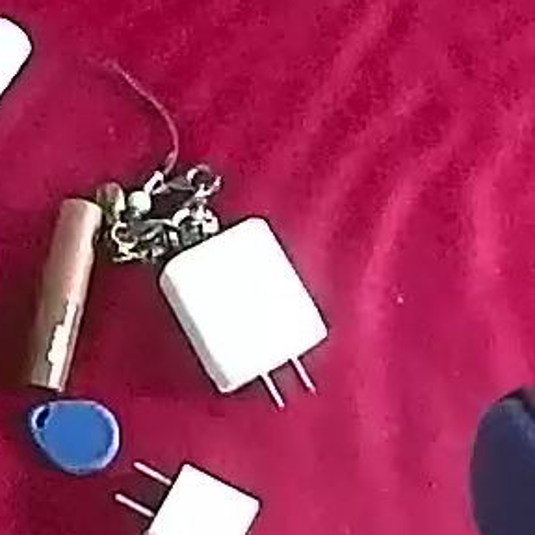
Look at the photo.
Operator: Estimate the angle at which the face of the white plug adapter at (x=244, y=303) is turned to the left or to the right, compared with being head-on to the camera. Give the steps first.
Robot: Normal (right, down, forward): (0.11, -0.25, -0.96)
Result: 6 deg right
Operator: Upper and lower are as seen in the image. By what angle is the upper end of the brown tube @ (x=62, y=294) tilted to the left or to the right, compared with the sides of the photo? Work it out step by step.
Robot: Ends: upper (x=82, y=198); lower (x=42, y=390)
Result: 12 deg right
